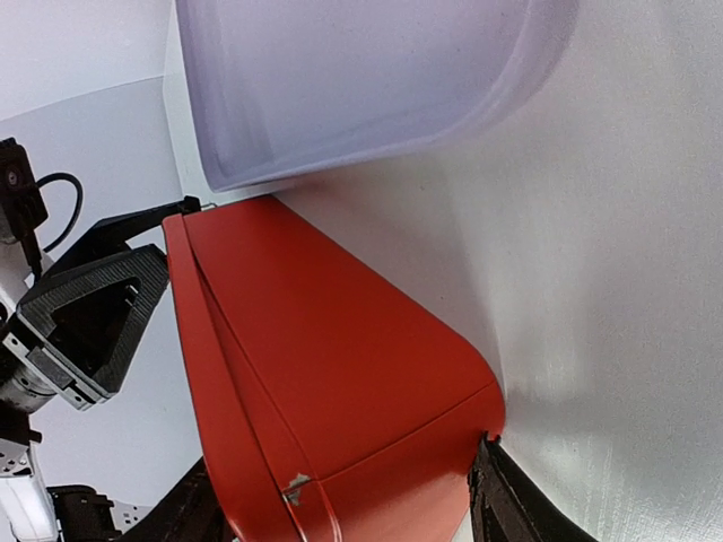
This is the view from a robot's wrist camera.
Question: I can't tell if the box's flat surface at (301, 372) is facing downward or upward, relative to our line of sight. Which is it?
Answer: Up

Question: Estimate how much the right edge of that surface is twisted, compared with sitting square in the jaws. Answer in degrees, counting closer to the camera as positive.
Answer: -1

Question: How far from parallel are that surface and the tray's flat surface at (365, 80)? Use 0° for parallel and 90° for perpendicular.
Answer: 88 degrees

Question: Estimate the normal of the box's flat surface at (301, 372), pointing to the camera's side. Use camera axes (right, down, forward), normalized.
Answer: (0.02, -0.84, -0.55)

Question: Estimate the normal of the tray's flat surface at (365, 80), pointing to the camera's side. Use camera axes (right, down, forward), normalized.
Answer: (-0.84, 0.26, -0.49)

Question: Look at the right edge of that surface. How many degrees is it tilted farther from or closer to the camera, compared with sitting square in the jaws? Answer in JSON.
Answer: {"direction": "closer", "degrees": 58}

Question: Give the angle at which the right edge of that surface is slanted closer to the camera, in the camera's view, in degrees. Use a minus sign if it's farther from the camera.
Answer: 56

